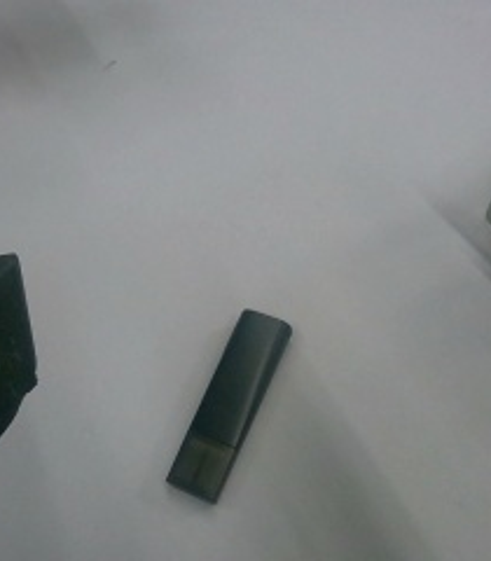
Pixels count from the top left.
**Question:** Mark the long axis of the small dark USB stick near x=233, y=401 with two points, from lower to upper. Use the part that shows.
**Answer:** x=190, y=494 and x=272, y=315

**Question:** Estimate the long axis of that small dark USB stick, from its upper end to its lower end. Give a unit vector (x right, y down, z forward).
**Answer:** [-0.40, 0.79, -0.46]

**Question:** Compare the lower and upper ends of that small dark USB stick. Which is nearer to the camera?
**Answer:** lower

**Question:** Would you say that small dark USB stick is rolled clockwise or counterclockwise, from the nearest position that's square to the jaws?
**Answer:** CW

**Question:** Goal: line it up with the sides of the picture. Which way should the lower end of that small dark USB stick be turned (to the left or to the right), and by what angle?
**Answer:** turn it right by 24 degrees

